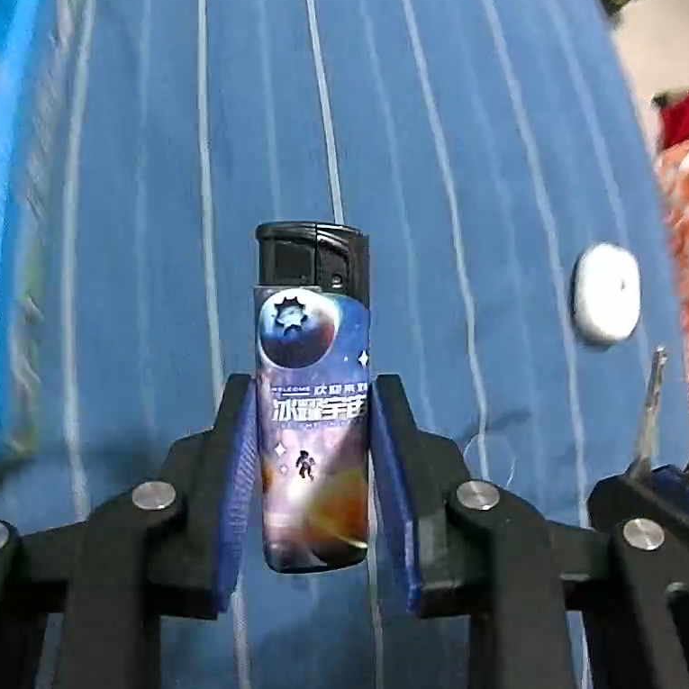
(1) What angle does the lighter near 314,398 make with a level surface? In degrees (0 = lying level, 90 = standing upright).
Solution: 13 degrees.
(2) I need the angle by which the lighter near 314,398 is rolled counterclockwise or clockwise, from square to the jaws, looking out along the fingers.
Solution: 2 degrees clockwise.
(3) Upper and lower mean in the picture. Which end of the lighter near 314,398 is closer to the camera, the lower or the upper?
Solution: Upper.
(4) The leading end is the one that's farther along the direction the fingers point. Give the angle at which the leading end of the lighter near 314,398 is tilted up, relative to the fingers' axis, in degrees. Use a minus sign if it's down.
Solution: 70
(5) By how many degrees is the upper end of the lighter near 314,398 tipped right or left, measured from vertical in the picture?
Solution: 2 degrees right.
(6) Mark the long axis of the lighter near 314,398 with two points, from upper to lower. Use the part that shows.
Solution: 321,223 and 306,573
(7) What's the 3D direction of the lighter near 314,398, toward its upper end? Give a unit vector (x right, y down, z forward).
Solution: [0.04, -1.00, -0.09]
